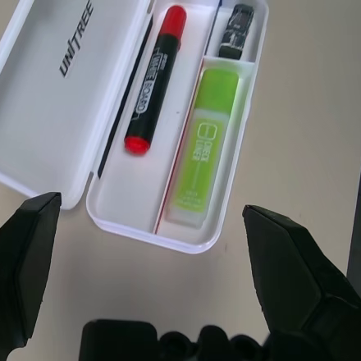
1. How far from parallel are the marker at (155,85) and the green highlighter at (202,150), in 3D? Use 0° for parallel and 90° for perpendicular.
2 degrees
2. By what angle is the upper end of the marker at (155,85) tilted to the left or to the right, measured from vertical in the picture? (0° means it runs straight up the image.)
to the right by 17 degrees
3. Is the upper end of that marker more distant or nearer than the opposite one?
more distant
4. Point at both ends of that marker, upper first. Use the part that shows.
(179,6) and (133,154)
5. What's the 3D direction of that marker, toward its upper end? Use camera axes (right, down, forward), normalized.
x=0.23, y=-0.90, z=0.36
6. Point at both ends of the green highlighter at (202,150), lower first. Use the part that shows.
(182,224) and (224,69)
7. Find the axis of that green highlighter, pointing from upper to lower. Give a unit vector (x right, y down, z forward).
x=-0.26, y=0.91, z=-0.34
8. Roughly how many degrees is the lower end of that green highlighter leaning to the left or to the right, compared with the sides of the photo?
to the left by 15 degrees
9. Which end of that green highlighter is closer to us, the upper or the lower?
the lower end
